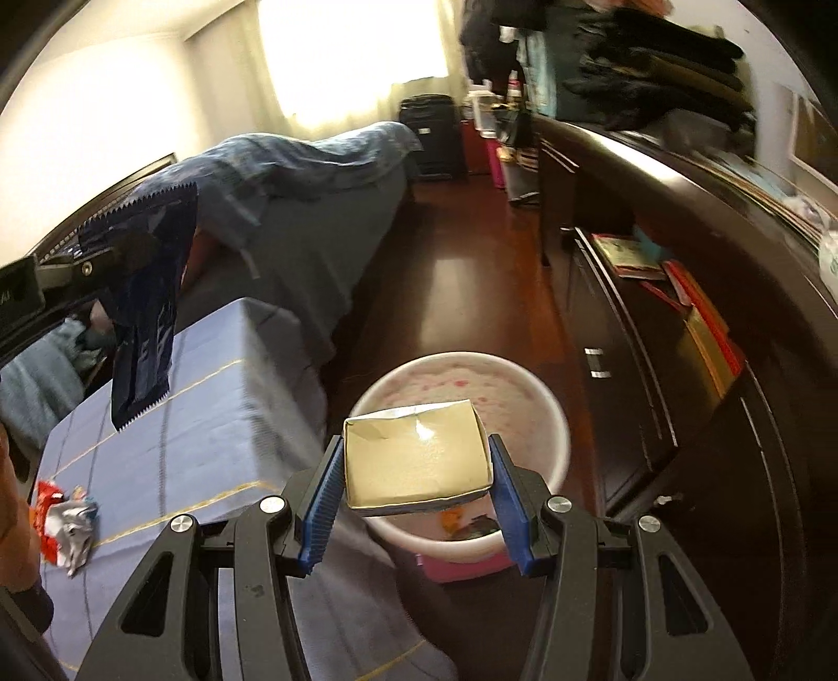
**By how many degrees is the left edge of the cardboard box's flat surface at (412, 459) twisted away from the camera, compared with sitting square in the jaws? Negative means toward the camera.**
6

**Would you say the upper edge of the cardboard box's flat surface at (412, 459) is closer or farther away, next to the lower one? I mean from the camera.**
farther away

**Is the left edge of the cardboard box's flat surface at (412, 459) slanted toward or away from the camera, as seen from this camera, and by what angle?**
6 degrees away

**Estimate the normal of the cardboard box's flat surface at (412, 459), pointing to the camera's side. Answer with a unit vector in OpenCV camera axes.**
[-0.08, -0.67, -0.74]

